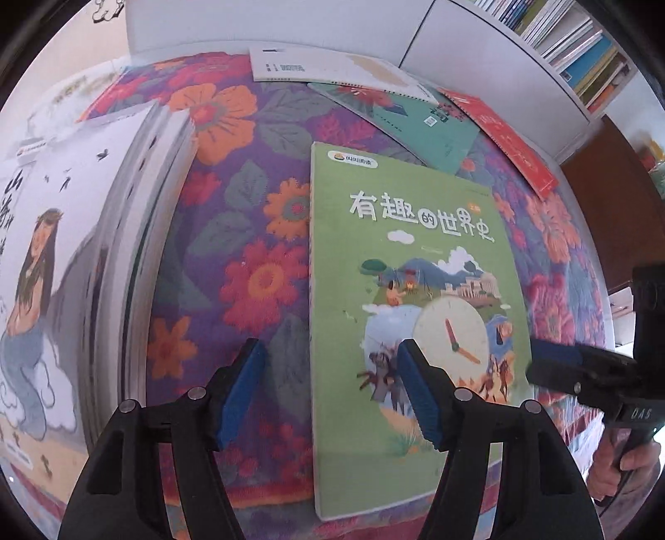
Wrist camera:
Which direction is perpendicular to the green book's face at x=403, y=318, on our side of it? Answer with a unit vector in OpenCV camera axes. (0.23, -0.37, -0.90)
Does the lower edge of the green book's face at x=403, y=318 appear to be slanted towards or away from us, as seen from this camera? towards us
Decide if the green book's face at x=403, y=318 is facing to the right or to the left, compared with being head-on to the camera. to the right
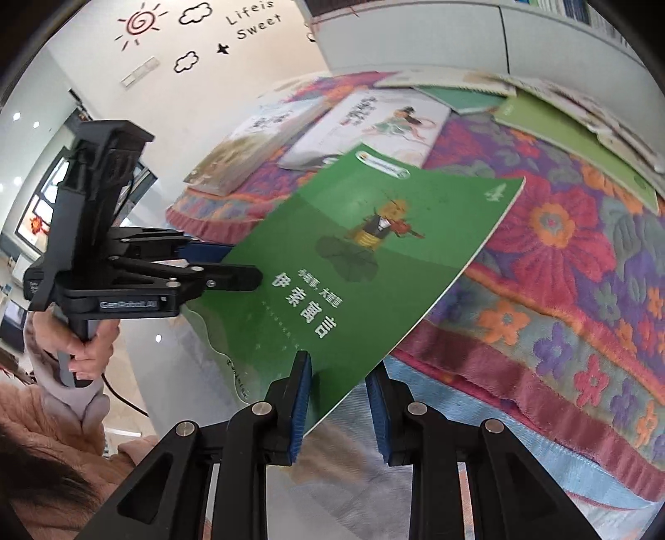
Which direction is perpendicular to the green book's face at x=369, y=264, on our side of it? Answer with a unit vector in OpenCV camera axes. (-0.35, -0.53, -0.77)
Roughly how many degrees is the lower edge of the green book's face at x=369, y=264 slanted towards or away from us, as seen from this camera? towards us by 34°
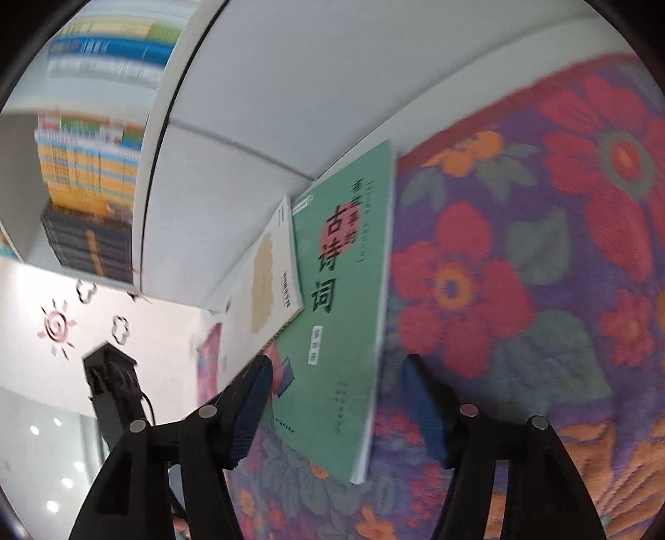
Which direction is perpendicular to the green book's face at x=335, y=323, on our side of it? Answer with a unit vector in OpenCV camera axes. (-0.78, -0.25, -0.58)
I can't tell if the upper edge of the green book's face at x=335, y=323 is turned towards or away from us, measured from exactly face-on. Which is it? away from us
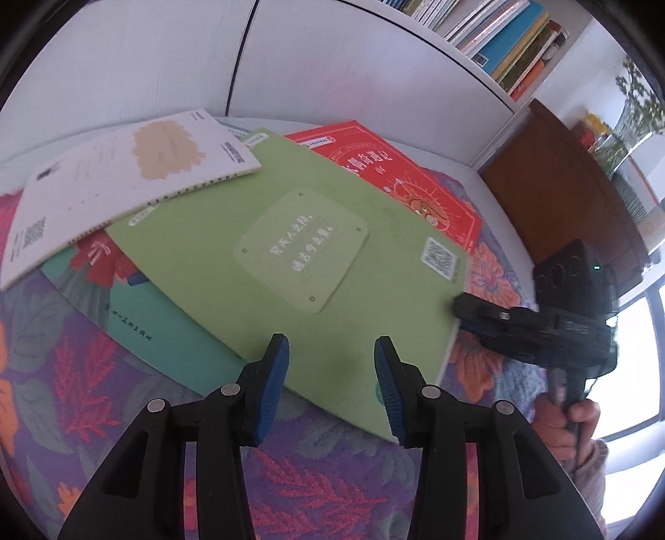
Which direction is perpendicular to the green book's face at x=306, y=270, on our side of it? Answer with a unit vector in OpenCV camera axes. (0.33, -0.47, -0.82)
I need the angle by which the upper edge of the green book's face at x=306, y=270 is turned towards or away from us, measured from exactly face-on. away from us by 29°
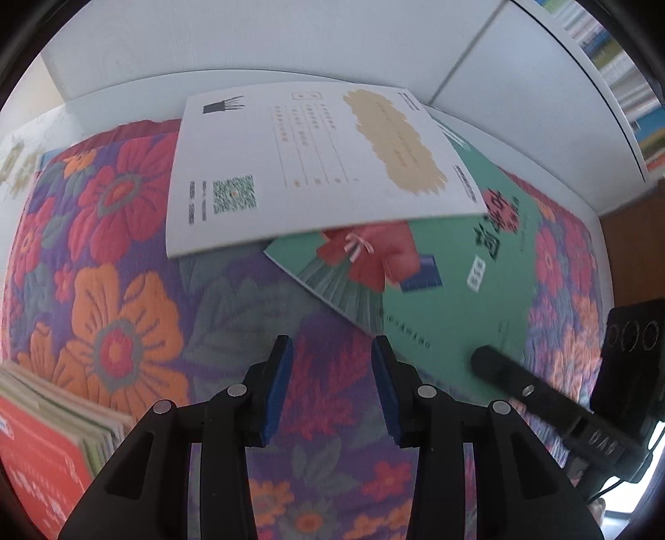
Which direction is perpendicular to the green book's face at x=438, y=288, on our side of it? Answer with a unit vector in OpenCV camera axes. (0.23, -0.26, -0.94)
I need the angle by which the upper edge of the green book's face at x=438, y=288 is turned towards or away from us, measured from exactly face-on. away from us by 14°
